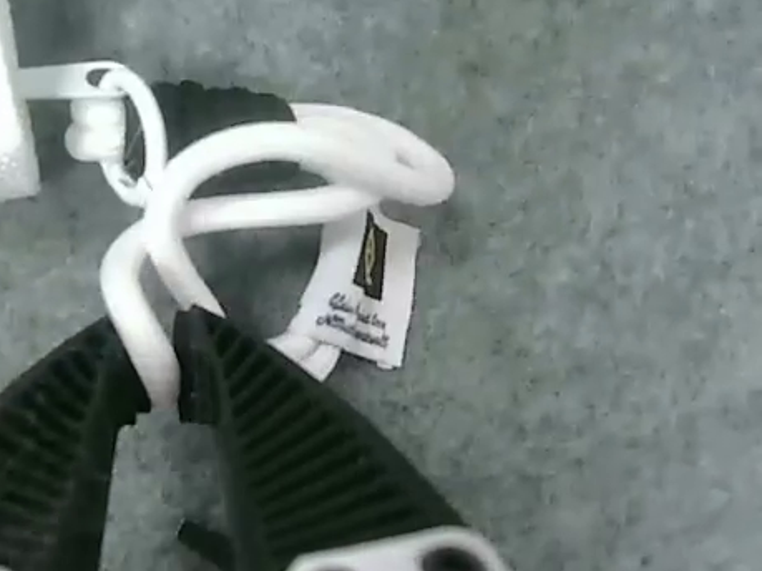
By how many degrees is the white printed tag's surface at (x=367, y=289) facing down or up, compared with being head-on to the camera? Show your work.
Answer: Normal (right, down, forward): [0.48, 0.04, -0.88]
Result: 3 degrees down
